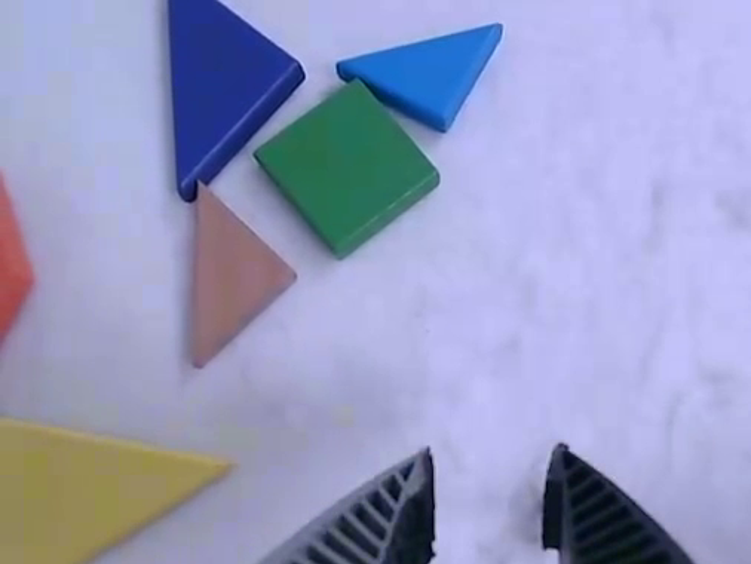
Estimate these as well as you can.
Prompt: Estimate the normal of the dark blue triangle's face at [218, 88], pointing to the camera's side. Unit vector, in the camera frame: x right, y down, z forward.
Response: (-0.12, -0.28, -0.95)

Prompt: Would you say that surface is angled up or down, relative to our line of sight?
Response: up

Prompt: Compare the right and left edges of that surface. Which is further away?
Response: left

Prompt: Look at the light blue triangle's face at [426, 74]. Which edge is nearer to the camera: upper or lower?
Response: lower

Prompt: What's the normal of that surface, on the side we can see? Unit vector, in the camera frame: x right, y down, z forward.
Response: (-0.14, -0.30, -0.94)

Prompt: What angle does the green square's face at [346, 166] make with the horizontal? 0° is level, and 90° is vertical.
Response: 1 degree

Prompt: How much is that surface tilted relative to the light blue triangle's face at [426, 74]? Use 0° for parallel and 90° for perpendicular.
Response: 1 degree

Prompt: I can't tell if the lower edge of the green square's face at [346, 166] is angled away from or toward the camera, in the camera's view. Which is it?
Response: toward

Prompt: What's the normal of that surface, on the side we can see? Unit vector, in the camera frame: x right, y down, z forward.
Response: (-0.13, -0.28, -0.95)

